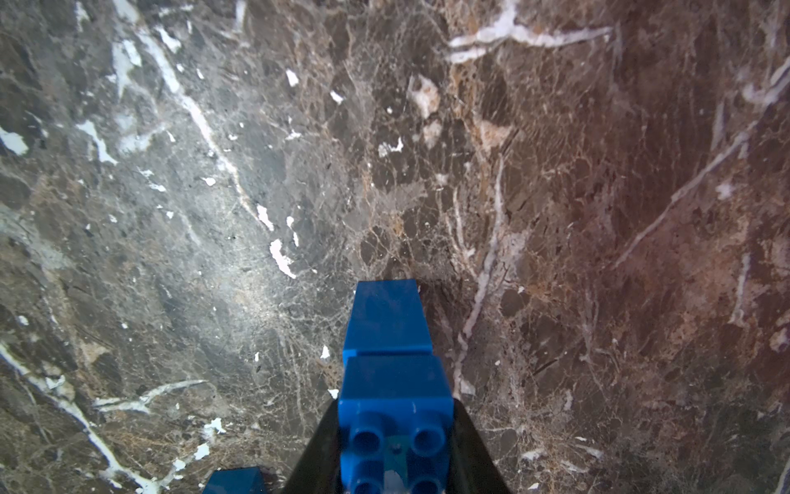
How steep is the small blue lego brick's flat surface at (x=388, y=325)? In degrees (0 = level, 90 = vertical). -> 89°
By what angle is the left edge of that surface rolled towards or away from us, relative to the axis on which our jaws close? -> 2° away
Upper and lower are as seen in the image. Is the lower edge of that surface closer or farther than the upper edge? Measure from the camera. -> Closer
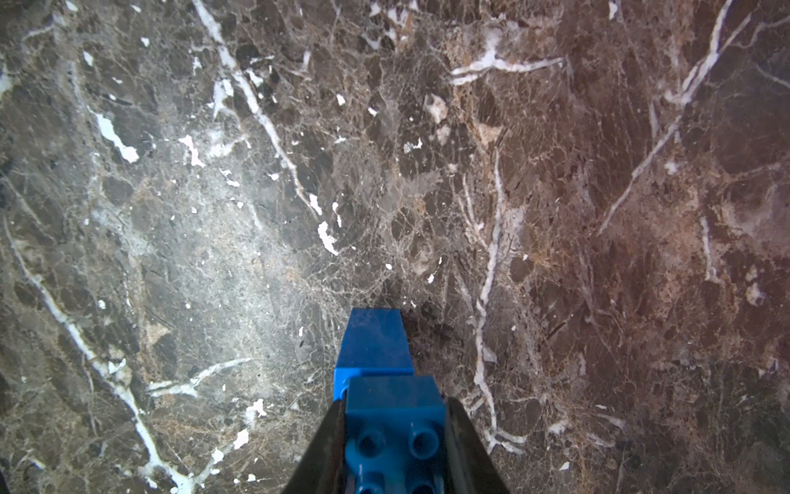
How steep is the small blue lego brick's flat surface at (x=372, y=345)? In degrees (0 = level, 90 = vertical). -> 90°
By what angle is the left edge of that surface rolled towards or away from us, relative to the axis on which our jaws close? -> 2° towards
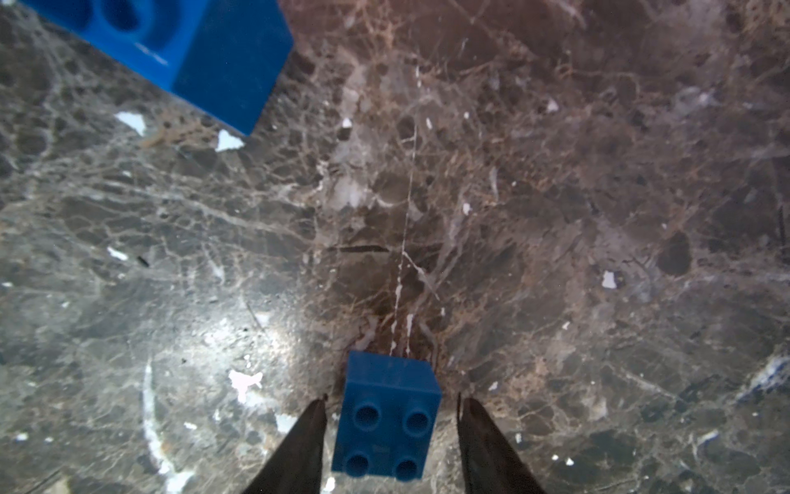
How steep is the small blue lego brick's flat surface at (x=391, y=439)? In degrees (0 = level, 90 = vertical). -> 6°
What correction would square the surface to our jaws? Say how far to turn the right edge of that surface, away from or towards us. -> Turn it 6° towards us
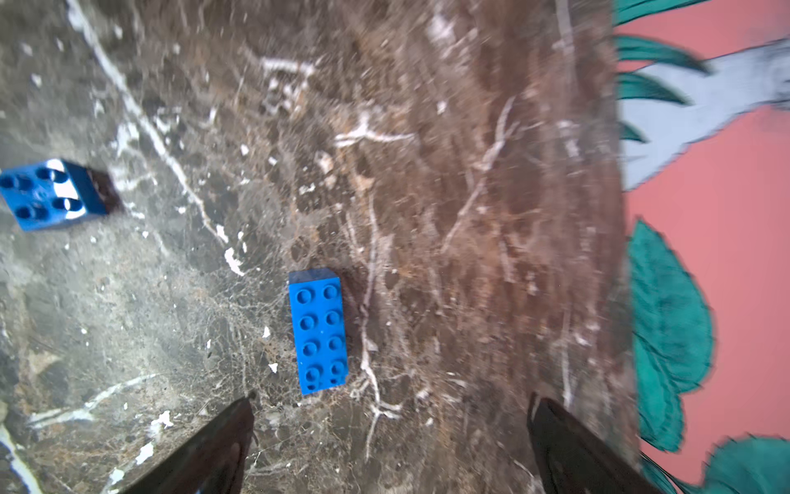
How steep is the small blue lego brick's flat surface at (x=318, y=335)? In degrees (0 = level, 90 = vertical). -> 1°
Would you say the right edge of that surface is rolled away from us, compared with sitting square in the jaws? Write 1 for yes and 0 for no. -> 1
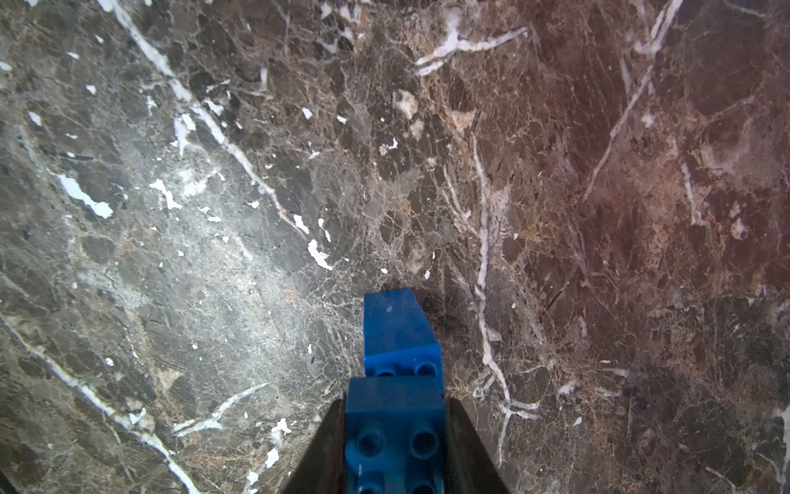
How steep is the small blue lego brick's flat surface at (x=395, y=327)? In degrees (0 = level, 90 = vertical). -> 90°
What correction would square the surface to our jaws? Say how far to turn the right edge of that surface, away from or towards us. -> Turn it 8° away from us
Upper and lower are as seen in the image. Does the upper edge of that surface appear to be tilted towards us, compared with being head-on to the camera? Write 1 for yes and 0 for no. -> 0
